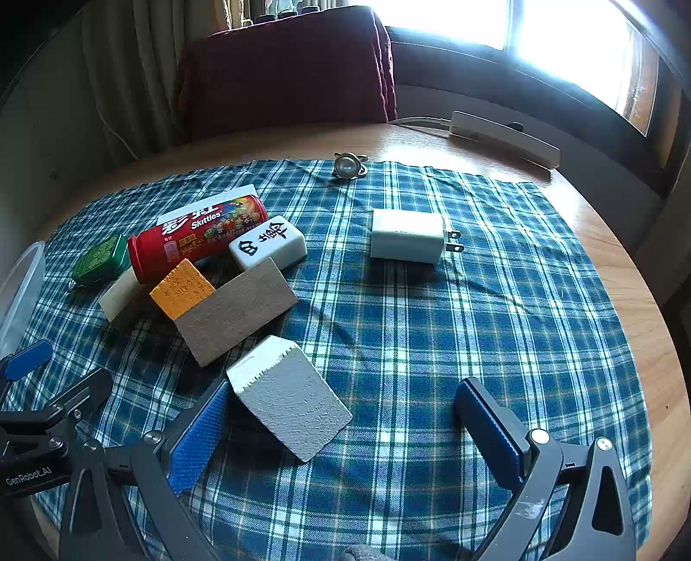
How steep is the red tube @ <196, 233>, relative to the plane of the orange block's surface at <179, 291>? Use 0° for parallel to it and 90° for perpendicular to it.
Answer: 7 deg.
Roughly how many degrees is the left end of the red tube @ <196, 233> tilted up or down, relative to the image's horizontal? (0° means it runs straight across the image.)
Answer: 23 deg down.
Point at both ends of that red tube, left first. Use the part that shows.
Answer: <131, 264> and <265, 207>
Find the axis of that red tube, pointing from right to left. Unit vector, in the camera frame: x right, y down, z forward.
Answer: x=-0.75, y=0.39, z=-0.54
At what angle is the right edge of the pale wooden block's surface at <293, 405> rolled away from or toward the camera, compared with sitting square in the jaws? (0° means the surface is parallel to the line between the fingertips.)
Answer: 30 deg away.
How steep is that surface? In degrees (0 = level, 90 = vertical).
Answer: 44 deg.
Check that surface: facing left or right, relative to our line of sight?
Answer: Right.
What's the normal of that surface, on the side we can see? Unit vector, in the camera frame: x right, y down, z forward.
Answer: x=0.50, y=-0.13, z=-0.86
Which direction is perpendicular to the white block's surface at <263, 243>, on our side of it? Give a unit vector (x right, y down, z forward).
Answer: x=-0.02, y=-0.62, z=-0.79
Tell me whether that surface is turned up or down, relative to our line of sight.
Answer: Up.
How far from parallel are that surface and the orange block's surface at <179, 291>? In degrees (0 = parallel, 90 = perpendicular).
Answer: 40 deg.
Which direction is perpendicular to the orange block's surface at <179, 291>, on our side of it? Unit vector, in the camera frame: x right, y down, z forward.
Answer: x=0.57, y=-0.28, z=-0.77
